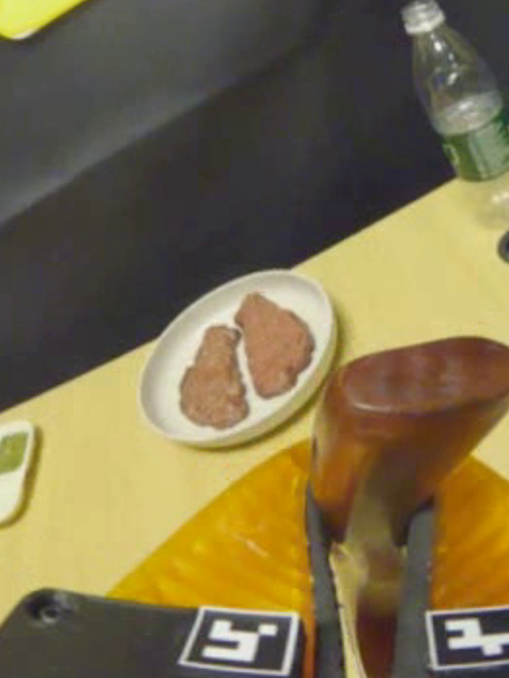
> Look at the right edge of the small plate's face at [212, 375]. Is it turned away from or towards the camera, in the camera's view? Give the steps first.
Normal (right, down, forward): (-0.55, -0.58, -0.60)
Result: towards
